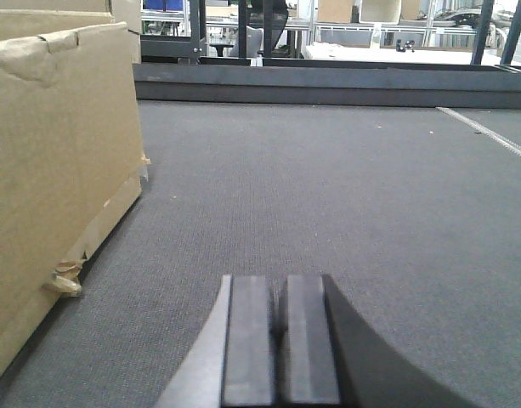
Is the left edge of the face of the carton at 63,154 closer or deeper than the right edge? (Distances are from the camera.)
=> closer
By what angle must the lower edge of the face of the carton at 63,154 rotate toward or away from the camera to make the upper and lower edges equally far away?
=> turn it toward the camera by 4 degrees
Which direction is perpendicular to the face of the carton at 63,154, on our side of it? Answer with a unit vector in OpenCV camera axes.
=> (1.00, 0.05, -0.03)
